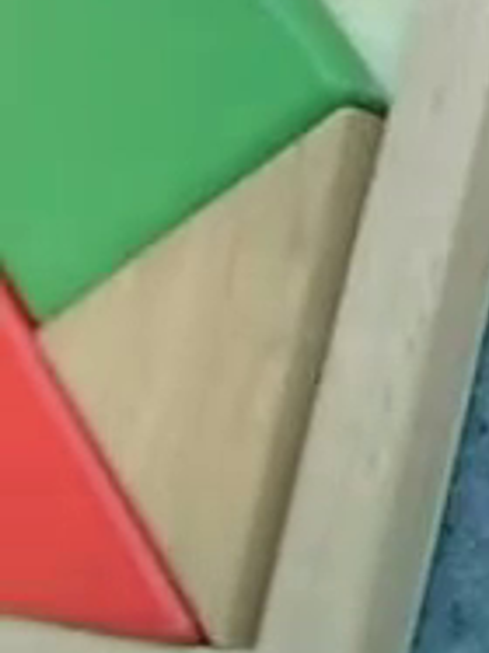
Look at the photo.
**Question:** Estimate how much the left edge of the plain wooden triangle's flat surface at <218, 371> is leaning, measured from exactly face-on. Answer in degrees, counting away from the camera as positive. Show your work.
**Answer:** Normal (right, down, forward): (-0.51, -0.11, -0.85)
Result: 32

